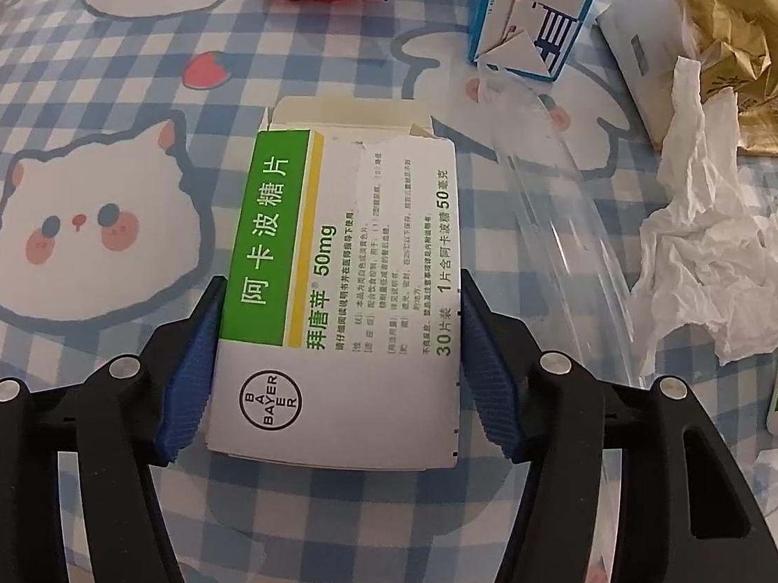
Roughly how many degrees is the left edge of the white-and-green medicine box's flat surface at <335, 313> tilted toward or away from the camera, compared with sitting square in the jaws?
Away from the camera by 1°
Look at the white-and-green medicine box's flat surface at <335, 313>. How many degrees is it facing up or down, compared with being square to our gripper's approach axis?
Up by 44°
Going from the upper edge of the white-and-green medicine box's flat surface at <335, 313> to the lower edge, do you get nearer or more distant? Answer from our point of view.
Nearer
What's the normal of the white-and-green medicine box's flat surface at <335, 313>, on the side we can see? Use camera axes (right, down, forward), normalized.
[0.11, -0.23, -0.97]
